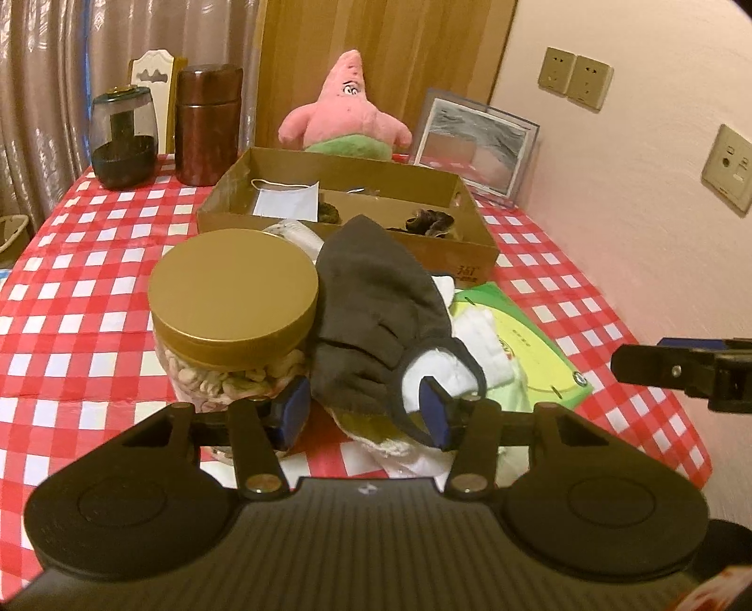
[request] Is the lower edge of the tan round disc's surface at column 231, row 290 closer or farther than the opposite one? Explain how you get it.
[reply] Normal (right, down, forward): [0.21, -0.71, -0.67]
Result: Closer.
